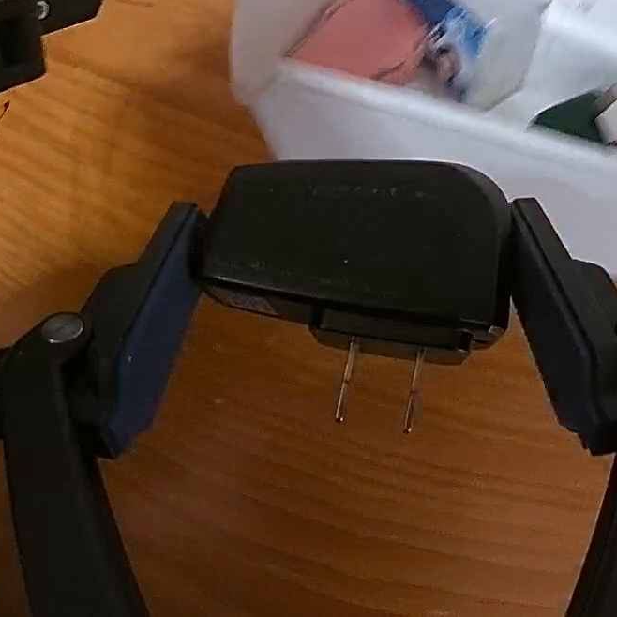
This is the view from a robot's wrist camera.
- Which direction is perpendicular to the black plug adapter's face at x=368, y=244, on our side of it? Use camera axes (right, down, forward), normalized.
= [-0.10, -0.35, -0.93]
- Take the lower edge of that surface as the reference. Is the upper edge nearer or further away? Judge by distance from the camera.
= further away
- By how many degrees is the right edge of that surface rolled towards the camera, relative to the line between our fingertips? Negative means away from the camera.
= 2
